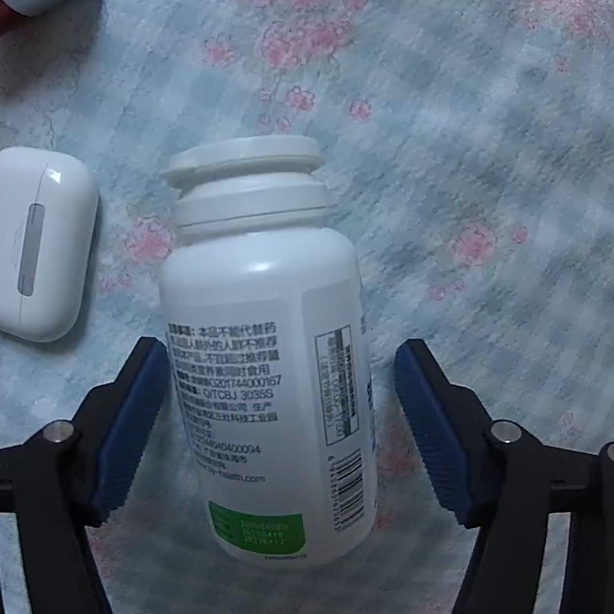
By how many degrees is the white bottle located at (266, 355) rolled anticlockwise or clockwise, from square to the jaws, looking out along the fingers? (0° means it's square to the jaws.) 7 deg anticlockwise
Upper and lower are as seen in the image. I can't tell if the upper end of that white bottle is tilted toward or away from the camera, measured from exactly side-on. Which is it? toward
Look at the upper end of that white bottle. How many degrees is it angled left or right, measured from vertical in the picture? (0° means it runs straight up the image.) 7 deg left
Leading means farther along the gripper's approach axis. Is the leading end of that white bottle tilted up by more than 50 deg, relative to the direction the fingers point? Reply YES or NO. YES
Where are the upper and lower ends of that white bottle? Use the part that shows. (242, 137) and (295, 569)
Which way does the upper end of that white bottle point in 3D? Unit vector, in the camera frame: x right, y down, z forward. (-0.11, -0.98, -0.15)
